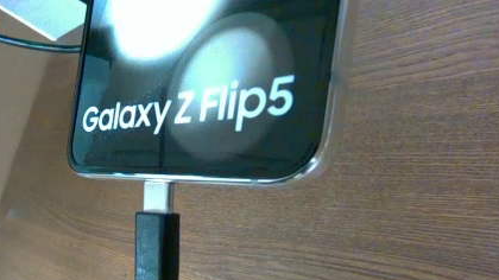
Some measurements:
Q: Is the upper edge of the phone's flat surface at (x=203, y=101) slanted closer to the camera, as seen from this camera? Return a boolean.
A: False
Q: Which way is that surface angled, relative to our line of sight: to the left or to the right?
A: Left
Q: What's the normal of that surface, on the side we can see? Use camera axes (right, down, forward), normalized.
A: x=-0.40, y=-0.26, z=-0.88
